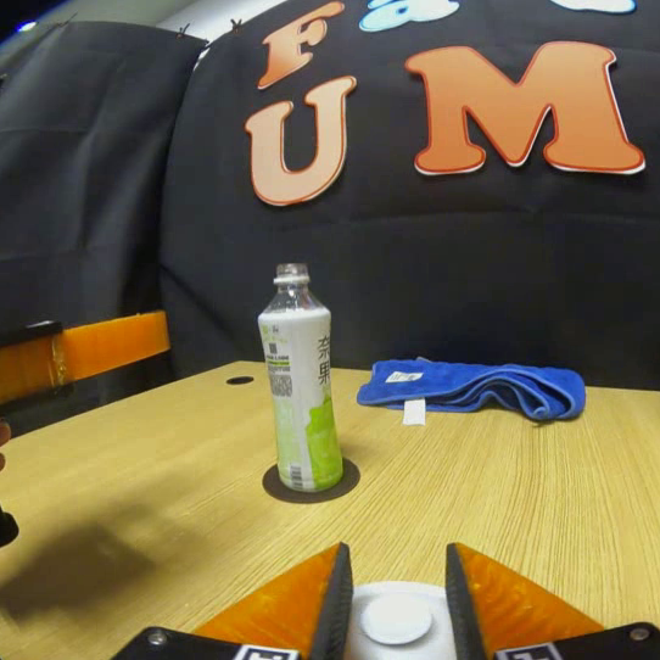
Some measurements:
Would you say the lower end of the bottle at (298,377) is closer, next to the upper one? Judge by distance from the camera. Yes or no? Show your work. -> Ends: lower (313,492); upper (292,263)
Axis, upper to lower (right, down, forward): [0.05, 0.99, 0.11]
Result: No
